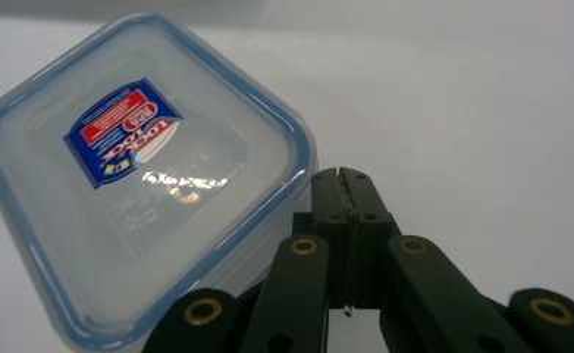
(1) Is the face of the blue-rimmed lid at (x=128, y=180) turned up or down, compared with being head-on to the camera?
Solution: Up
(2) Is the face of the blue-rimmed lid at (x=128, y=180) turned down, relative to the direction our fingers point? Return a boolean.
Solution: False
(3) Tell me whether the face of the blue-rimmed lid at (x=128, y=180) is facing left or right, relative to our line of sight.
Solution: Left
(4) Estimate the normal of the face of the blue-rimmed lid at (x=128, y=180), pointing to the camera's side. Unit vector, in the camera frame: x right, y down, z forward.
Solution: x=-0.23, y=-0.39, z=-0.89
